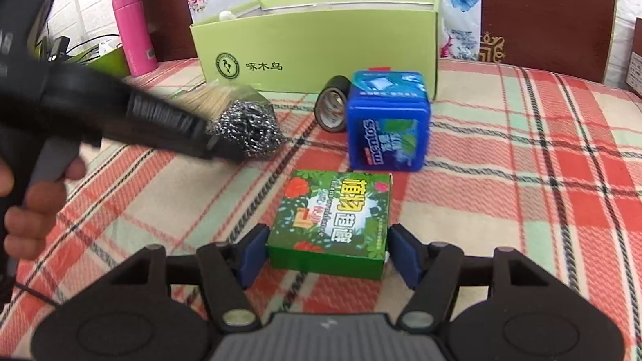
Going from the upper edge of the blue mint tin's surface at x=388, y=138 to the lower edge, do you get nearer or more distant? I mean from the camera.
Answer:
More distant
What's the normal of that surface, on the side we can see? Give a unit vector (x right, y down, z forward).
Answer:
[-0.17, 0.68, -0.72]
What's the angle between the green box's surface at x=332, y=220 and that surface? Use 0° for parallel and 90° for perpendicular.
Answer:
85°
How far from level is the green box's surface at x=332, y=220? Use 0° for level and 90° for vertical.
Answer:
5°
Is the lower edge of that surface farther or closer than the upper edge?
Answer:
Closer
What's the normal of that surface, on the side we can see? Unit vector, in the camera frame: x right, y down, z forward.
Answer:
[-0.10, -0.67, -0.74]
